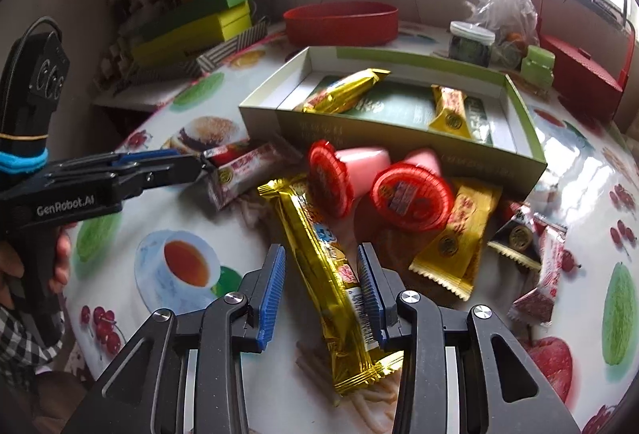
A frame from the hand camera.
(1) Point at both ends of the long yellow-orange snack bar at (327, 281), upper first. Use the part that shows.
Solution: (285, 175) and (372, 383)
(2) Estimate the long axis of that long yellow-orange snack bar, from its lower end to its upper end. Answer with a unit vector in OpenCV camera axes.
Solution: x=-0.36, y=-0.81, z=0.47
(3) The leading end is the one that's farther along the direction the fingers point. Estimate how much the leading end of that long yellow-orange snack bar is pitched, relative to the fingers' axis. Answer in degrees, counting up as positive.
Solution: 38
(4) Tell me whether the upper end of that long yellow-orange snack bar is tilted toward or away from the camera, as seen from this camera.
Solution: Away from the camera
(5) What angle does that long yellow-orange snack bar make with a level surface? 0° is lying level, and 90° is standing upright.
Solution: 4 degrees
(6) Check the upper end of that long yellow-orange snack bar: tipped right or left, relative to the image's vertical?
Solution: Left
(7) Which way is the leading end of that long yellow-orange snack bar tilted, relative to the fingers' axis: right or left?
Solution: Left
